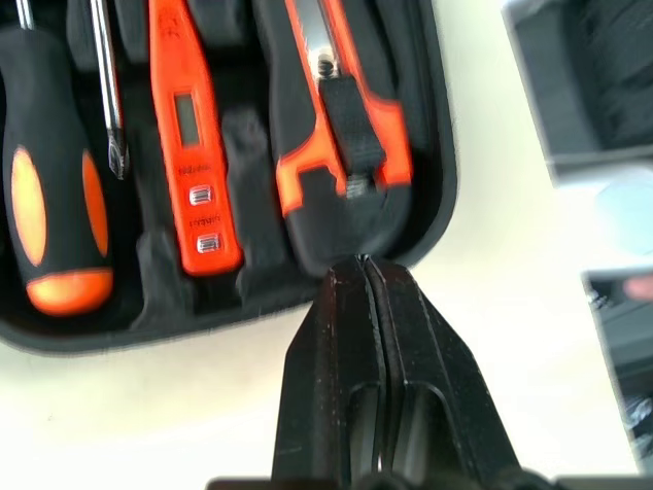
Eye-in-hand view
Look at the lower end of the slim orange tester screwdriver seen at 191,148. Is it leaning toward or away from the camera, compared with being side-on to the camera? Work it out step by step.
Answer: Ends: lower 209,274; upper 171,0
Axis, upper to lower (right, down, forward): [0.17, 0.98, -0.09]
Result: toward the camera
